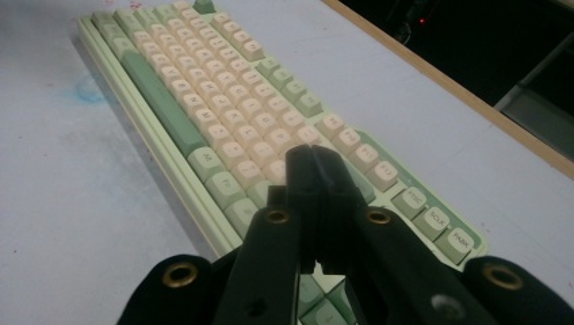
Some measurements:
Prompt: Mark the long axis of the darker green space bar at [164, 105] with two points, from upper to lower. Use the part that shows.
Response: [126, 53] and [197, 151]

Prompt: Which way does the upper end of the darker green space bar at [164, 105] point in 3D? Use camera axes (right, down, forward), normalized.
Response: [-0.61, -0.68, 0.40]

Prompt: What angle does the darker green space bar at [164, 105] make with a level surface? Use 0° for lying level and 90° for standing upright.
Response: 0 deg.

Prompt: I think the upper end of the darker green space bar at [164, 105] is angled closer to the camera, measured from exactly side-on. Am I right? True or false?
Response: False.

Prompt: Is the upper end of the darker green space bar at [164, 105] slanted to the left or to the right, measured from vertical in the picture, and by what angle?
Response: Left by 36 deg.

